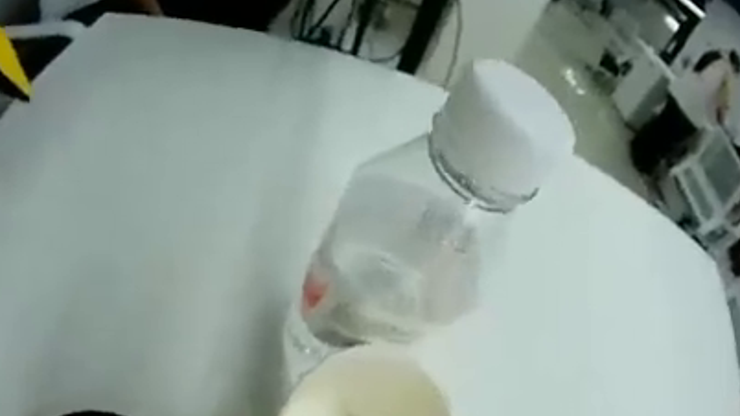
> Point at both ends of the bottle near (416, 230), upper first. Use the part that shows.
(535, 81) and (281, 370)
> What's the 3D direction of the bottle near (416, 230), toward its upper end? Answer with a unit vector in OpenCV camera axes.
(0.49, -0.66, -0.58)
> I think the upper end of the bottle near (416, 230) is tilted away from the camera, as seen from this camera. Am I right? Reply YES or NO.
NO
